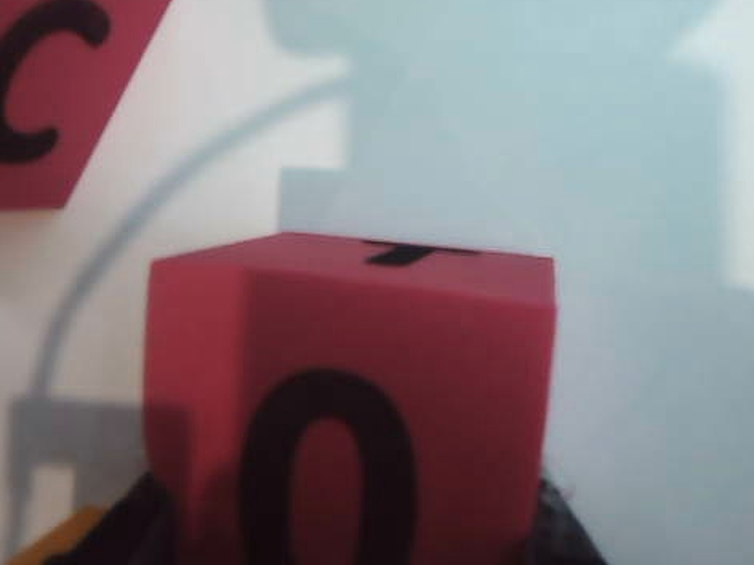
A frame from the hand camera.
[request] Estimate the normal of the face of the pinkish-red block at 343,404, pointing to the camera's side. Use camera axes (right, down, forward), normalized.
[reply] (-0.20, 0.18, -0.96)
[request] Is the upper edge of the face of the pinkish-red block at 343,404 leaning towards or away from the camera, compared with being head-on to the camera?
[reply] towards
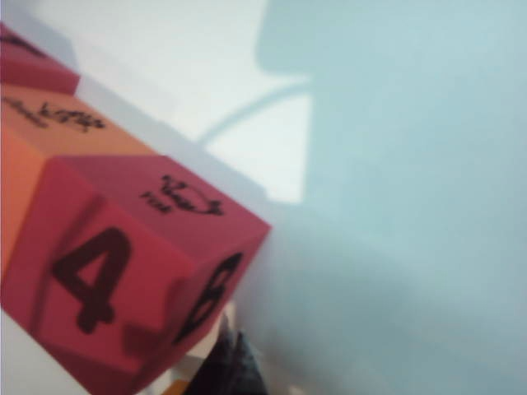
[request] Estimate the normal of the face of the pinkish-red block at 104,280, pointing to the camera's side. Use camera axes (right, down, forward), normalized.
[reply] (-0.36, 0.12, -0.93)
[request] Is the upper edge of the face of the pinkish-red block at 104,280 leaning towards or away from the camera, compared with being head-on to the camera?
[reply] towards
